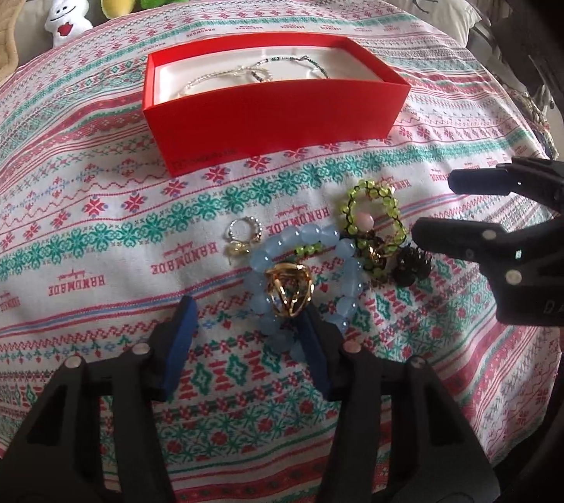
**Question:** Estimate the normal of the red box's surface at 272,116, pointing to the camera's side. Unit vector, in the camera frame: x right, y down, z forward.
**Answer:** (0.31, 0.90, -0.30)

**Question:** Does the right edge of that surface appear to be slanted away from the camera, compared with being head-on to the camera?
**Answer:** yes

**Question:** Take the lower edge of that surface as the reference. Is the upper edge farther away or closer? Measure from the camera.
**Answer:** closer

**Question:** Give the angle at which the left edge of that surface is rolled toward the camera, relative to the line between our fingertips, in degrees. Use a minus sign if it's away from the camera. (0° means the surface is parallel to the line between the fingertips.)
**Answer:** 15

